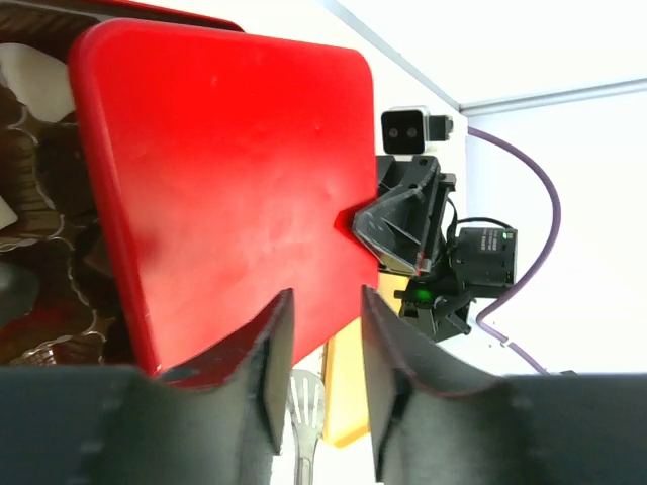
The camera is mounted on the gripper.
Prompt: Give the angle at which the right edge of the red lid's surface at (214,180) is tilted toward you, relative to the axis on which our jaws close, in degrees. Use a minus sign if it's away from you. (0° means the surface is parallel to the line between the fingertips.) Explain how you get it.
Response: Normal (right, down, forward): (0.77, 0.16, -0.62)
Line between the fingertips: (1.00, -0.01, -0.02)
Result: -51

